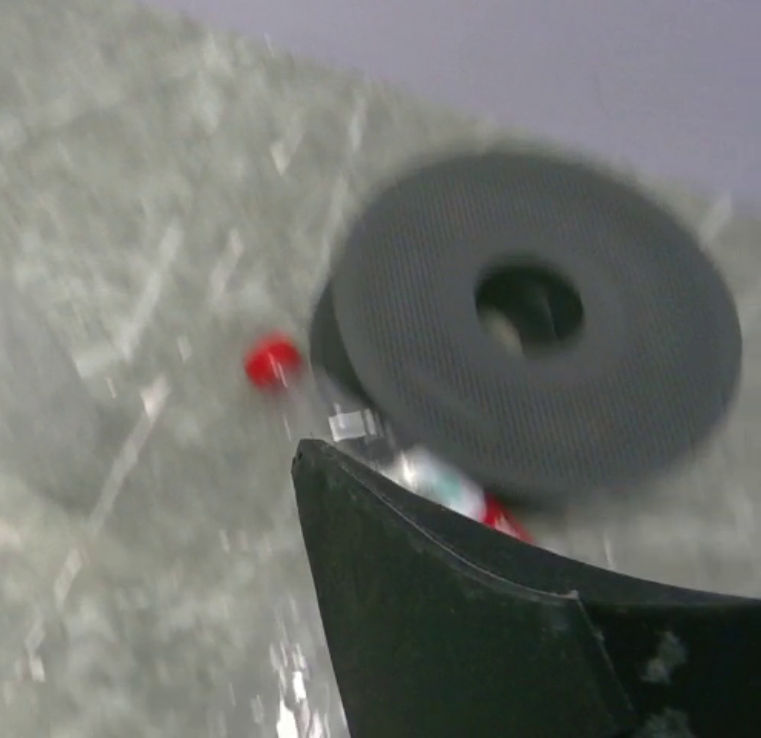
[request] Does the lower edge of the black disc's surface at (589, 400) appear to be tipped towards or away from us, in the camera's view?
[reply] Towards us.
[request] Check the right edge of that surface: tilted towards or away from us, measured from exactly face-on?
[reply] Away from us.
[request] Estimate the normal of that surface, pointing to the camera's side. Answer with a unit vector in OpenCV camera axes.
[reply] [0.28, -0.35, -0.89]
